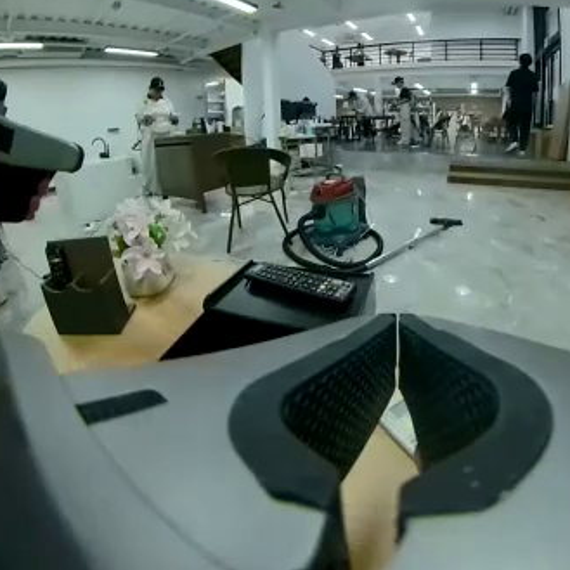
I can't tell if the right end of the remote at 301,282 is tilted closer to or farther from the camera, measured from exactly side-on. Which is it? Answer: closer
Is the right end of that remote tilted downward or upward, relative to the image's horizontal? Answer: down
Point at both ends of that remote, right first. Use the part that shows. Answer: 353,295 and 248,268
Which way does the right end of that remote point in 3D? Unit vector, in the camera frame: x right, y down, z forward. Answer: (0.78, 0.22, -0.58)
